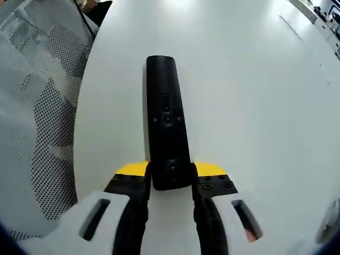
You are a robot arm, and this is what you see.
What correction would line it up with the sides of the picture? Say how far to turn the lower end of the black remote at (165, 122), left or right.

turn it 6 deg left

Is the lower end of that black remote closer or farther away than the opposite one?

closer

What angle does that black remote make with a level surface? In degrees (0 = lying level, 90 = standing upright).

1 deg

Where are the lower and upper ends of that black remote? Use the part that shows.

(173, 189) and (159, 55)

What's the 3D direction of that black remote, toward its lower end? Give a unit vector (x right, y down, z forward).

[0.11, 0.97, -0.22]

